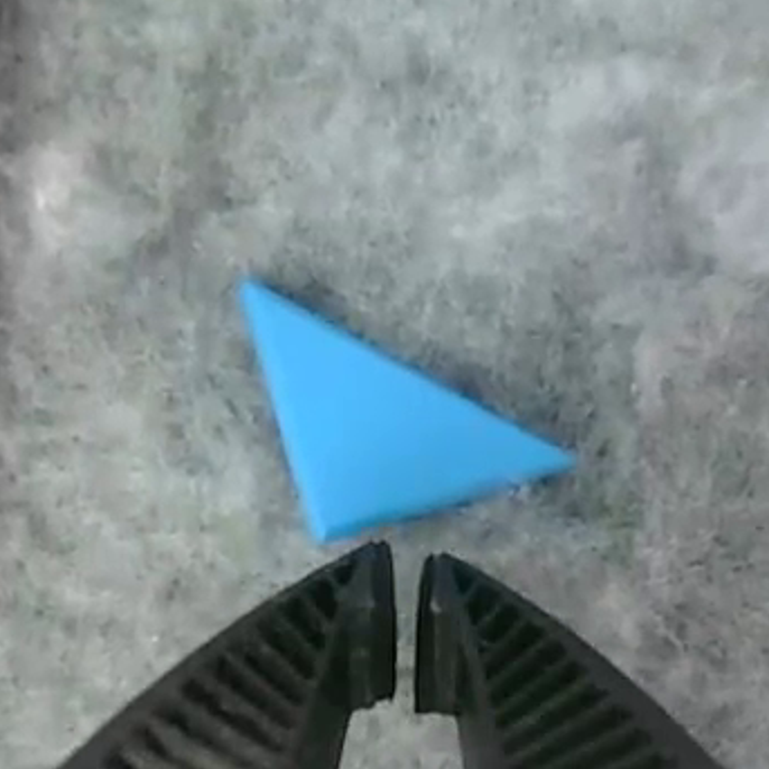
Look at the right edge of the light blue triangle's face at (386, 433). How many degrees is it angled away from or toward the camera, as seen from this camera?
3 degrees away
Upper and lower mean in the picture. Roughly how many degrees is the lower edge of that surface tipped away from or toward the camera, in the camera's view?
4 degrees toward
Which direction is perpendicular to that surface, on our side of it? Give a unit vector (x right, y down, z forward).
[0.05, -0.12, -0.99]
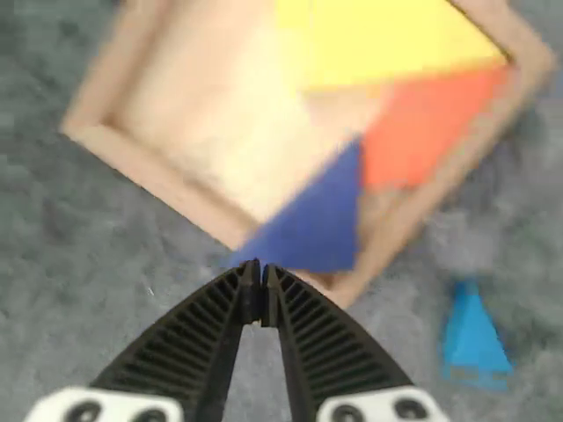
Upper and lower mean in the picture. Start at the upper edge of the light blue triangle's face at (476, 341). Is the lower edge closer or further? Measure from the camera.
further
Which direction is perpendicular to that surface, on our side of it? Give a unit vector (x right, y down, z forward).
[0.17, 0.15, -0.98]
